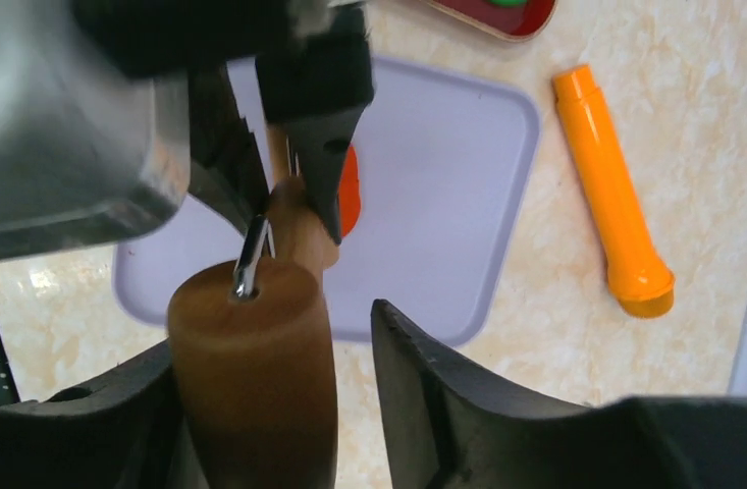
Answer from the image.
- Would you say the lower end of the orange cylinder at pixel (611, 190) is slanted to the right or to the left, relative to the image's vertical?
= to the right
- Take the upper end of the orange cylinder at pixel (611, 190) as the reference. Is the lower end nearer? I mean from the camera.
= no
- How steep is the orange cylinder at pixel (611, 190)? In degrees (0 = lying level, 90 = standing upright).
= 3 degrees
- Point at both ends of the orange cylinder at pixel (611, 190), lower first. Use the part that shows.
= (651, 317) and (571, 68)
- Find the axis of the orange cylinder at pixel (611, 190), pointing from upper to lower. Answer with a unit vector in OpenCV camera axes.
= [0.43, 0.84, 0.34]
